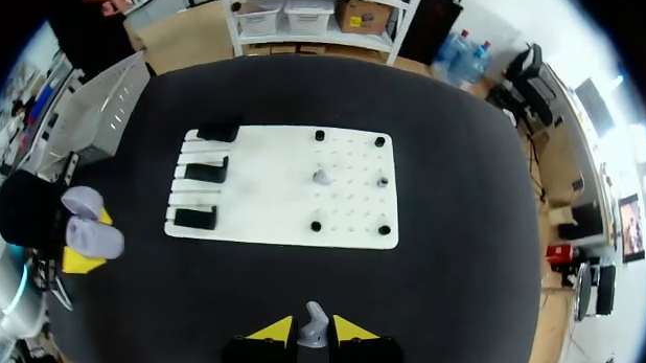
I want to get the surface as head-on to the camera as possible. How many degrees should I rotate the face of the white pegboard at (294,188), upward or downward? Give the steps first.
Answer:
Normal (right, down, forward): [0.07, -0.36, -0.93]
Result: turn it 19° downward
